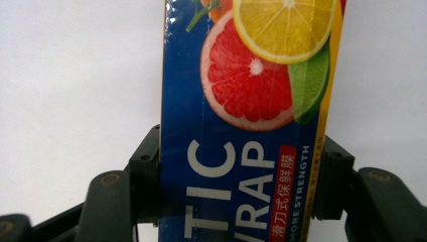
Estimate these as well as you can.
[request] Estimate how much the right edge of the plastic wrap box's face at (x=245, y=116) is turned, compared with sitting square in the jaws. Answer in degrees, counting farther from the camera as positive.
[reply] -6
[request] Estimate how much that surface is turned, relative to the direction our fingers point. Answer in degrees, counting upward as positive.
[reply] 7
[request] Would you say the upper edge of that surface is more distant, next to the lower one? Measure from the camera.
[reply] No.
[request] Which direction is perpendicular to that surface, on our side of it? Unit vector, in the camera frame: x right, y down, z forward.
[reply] (-0.09, 0.19, -0.98)
